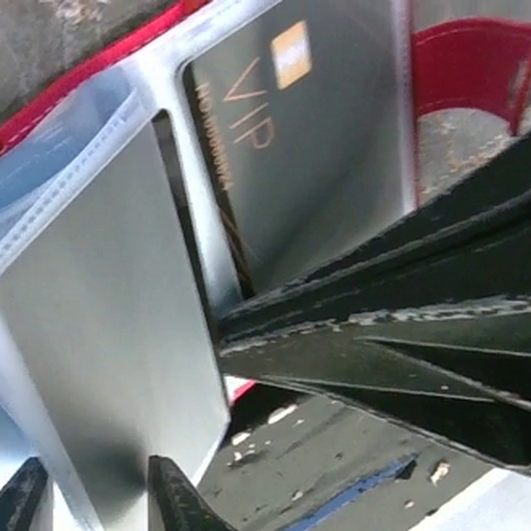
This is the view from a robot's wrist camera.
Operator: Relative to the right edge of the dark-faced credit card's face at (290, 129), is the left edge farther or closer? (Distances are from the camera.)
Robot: closer
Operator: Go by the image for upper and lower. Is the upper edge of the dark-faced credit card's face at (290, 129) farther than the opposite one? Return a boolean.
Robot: false
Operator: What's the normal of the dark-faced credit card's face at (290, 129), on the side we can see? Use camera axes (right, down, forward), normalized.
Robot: [0.70, 0.32, -0.63]
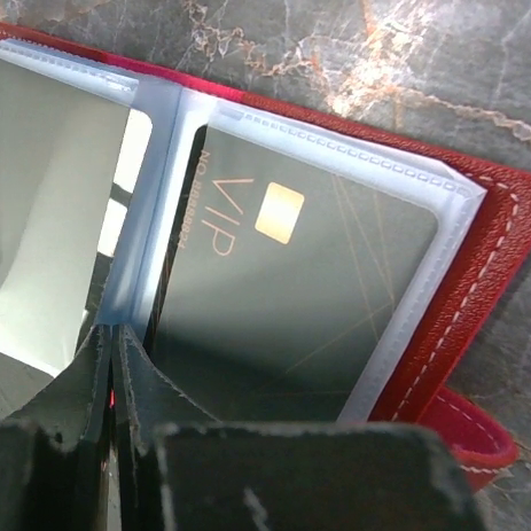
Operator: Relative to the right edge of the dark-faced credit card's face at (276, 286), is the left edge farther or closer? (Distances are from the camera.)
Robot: farther
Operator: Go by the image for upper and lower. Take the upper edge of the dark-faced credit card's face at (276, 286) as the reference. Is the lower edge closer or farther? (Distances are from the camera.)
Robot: farther
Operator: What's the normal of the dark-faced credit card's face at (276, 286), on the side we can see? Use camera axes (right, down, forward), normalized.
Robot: [-0.42, 0.19, -0.89]
